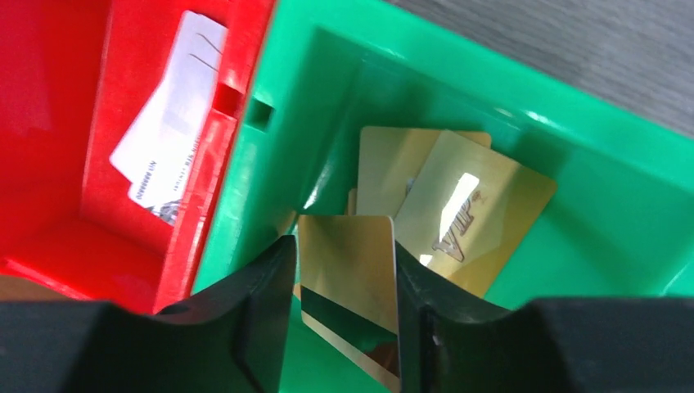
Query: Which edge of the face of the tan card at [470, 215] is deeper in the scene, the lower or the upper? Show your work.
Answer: Normal (right, down, forward): [-0.14, 0.29, -0.95]
Result: lower
